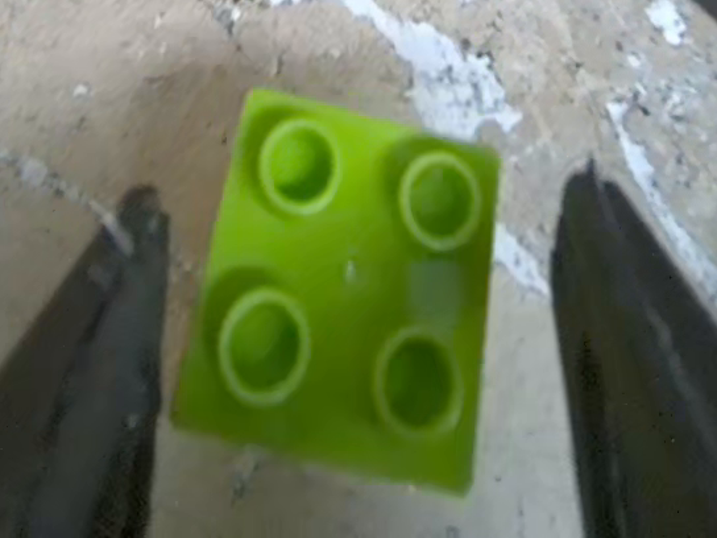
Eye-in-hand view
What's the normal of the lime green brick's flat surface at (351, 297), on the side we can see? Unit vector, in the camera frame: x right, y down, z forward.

(0.08, 0.02, -1.00)

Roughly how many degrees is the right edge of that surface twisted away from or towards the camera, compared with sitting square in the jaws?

6 deg away

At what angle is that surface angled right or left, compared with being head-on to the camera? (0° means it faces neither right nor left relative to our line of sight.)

4 deg right

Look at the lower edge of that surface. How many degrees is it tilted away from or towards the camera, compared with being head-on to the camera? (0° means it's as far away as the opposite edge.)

2 deg away

